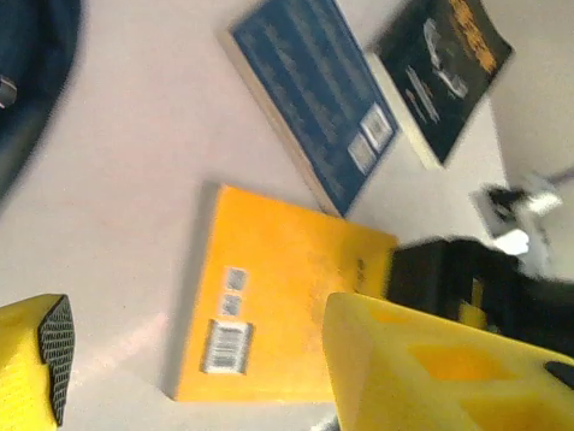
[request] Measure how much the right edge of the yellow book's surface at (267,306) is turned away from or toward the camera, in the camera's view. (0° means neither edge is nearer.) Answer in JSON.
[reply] {"direction": "away", "degrees": 44}
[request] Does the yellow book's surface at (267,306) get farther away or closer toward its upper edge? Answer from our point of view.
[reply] closer
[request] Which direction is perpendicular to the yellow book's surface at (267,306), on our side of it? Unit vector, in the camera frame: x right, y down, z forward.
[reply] x=0.70, y=0.09, z=-0.70
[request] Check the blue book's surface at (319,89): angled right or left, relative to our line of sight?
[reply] right
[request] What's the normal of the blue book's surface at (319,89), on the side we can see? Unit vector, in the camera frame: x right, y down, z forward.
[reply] x=0.72, y=0.03, z=-0.69
